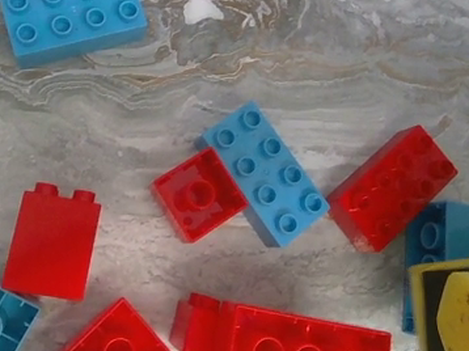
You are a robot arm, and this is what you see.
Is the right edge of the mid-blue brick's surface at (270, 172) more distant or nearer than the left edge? more distant
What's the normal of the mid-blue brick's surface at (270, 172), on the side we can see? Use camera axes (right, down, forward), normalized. [0.31, -0.14, -0.94]
